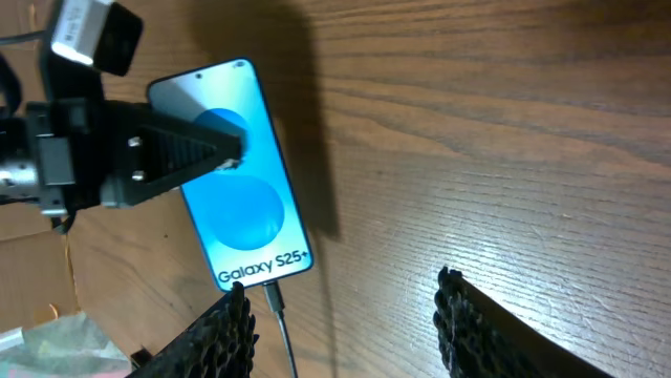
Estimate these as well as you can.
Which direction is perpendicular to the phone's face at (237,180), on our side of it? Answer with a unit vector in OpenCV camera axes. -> [0.08, 0.18, -0.98]
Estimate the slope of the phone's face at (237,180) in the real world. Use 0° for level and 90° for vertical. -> 42°.
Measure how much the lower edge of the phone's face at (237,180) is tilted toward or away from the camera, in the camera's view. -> 9° away.
